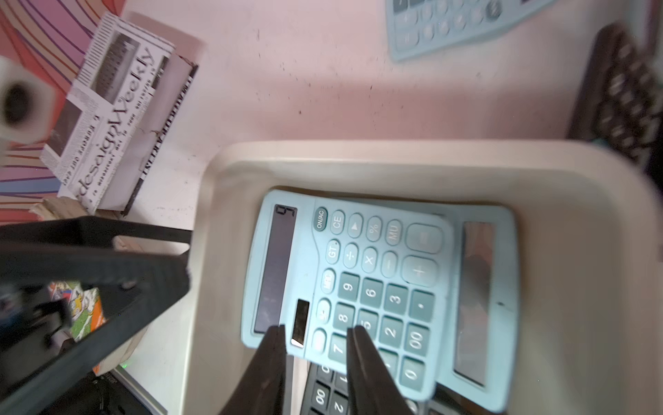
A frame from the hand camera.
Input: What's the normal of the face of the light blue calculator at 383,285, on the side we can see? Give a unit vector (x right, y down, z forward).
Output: x=-0.22, y=-0.10, z=-0.97
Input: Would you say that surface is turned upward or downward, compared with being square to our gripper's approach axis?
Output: Upward.
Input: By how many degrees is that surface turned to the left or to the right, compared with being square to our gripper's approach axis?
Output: 18° to the left.
